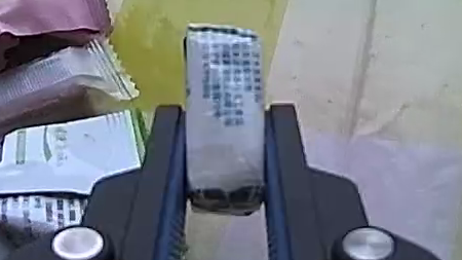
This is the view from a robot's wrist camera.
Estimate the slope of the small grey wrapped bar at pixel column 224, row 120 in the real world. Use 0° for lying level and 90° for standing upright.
7°.

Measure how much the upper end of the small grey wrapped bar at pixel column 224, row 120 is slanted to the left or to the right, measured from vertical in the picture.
0°.

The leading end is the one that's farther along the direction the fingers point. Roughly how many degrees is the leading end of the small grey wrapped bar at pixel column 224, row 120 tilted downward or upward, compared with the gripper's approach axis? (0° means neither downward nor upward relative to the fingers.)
40° up.

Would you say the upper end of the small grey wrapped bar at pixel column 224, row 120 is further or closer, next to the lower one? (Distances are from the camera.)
Further.

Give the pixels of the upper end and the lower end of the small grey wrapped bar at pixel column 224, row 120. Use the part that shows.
column 224, row 23 and column 224, row 215

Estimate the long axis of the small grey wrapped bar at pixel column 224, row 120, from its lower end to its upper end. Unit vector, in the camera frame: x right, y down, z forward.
x=0.00, y=-0.94, z=0.35

